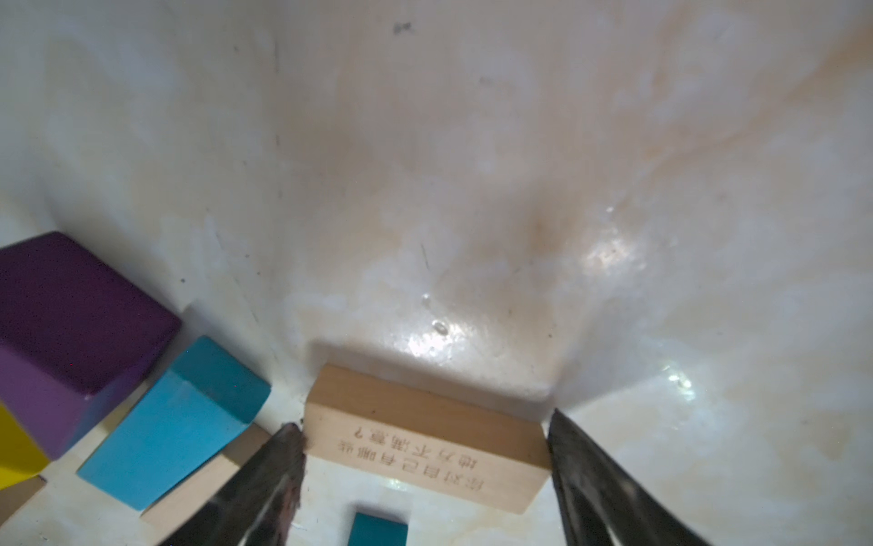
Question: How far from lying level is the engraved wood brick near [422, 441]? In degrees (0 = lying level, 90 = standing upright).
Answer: 1 degree

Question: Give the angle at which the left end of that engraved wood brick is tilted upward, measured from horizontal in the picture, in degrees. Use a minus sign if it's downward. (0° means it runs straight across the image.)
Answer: 18

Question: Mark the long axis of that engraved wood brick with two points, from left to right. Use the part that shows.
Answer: [305, 403] and [551, 482]

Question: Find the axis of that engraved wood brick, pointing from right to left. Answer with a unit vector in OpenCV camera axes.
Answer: [-0.96, -0.28, -0.03]

